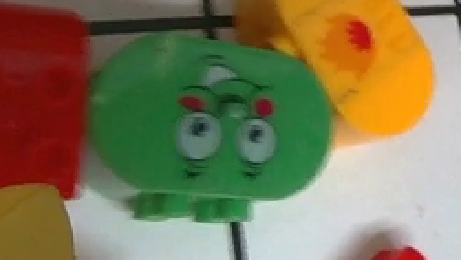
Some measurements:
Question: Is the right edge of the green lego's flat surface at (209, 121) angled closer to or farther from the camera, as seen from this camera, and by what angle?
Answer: 20 degrees farther

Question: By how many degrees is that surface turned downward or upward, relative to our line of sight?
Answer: 7 degrees up

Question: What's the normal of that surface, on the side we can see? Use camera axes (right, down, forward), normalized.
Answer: x=0.36, y=-0.11, z=-0.93

